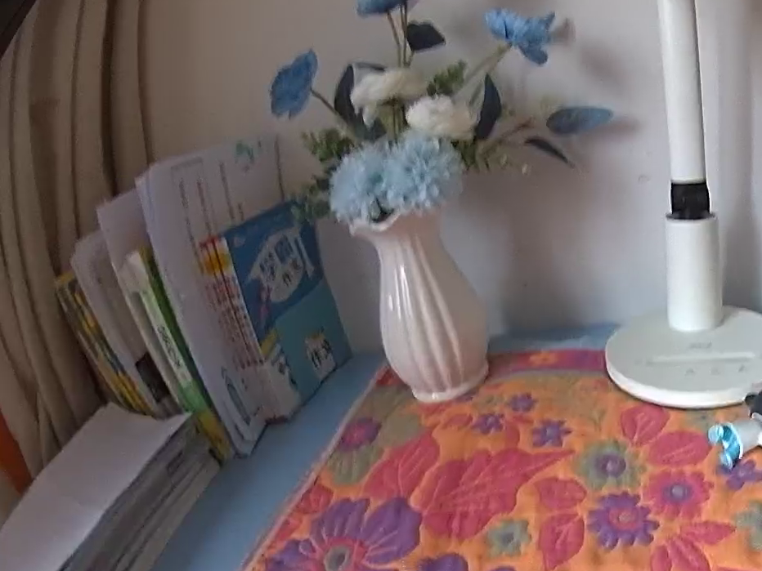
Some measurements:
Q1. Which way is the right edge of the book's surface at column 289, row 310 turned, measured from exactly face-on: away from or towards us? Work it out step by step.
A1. Normal (right, down, forward): (0.85, -0.11, -0.52)
Result: away

